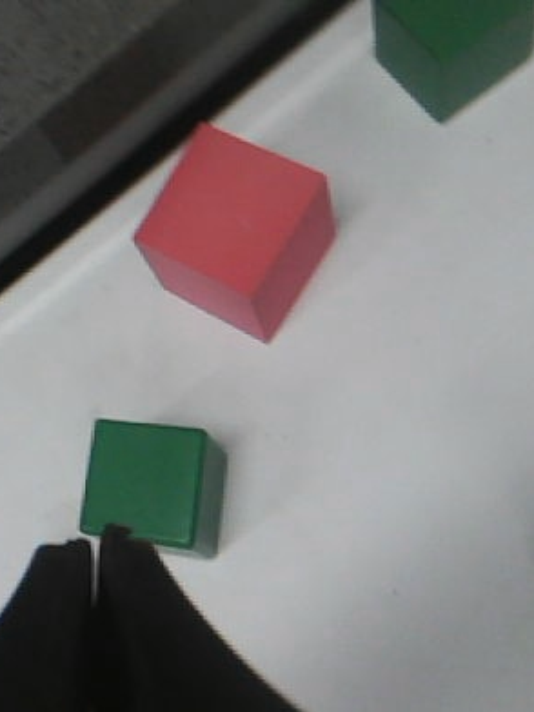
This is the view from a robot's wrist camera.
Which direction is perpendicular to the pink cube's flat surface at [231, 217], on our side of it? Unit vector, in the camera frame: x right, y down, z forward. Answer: x=-0.14, y=-0.29, z=-0.95
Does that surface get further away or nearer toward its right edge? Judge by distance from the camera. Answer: nearer
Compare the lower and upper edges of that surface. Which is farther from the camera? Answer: upper
